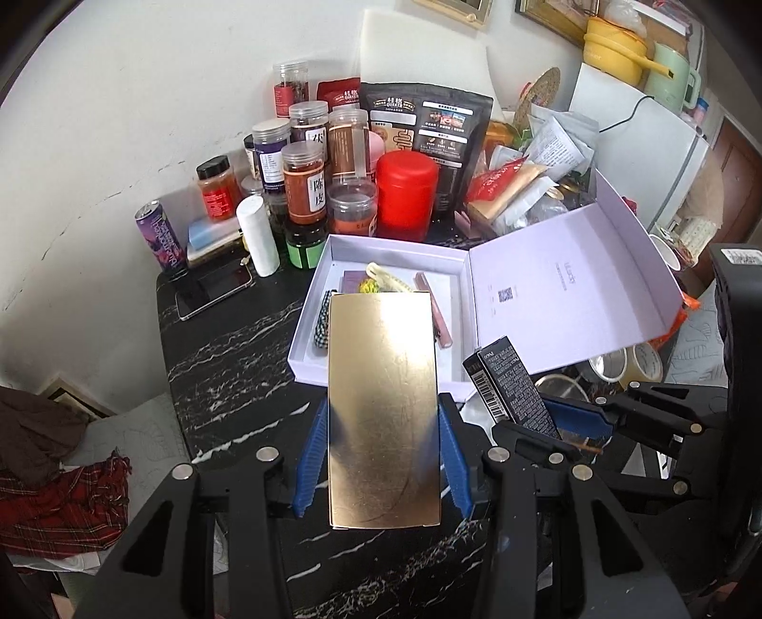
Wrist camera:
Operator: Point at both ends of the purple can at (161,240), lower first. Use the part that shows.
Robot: (178,275) and (146,204)
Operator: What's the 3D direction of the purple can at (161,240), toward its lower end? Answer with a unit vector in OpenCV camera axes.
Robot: x=-0.08, y=0.64, z=0.77
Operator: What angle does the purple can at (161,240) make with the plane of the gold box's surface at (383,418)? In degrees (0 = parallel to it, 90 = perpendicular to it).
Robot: 70 degrees
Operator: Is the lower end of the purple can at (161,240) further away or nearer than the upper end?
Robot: Further away
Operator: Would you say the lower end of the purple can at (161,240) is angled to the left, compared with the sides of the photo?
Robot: No
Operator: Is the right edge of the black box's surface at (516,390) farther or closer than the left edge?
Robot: Farther
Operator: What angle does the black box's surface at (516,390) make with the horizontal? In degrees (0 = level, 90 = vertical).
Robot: 14 degrees
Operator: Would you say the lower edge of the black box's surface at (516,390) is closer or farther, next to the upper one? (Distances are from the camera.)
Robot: Closer
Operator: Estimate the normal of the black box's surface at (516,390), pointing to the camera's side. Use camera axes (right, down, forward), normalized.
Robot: x=0.21, y=-0.43, z=-0.88
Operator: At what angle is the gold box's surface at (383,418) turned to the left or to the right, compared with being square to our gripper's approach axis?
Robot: 0 degrees
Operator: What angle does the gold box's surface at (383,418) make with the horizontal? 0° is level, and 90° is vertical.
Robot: 16 degrees
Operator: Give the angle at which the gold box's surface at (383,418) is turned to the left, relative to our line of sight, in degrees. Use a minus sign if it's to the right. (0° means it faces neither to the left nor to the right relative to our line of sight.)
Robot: -2
